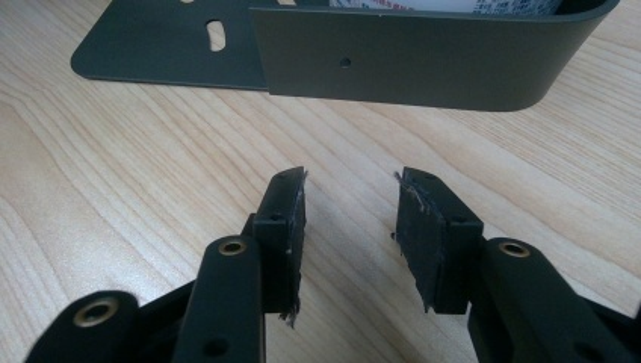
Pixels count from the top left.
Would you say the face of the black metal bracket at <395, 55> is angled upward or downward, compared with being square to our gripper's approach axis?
Downward.
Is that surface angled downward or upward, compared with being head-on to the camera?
Downward.
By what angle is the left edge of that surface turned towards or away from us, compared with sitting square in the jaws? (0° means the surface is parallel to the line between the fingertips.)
Away from us by 7 deg.
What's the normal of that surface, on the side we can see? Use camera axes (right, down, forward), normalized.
(-0.12, 0.87, -0.48)
